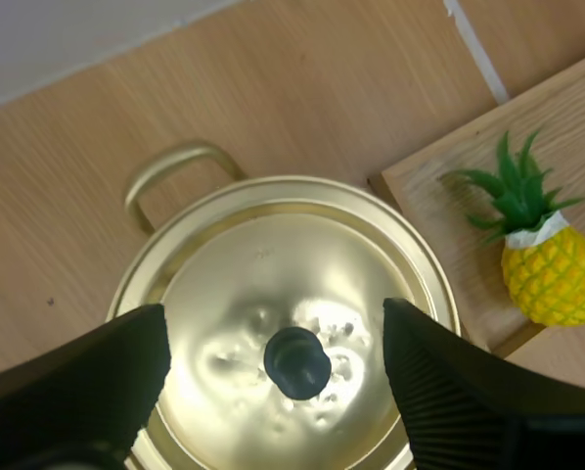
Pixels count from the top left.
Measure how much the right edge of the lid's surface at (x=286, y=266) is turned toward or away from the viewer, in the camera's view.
6 deg away from the viewer.
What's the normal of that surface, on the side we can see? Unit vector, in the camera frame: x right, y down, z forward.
[0.12, -0.04, -0.99]
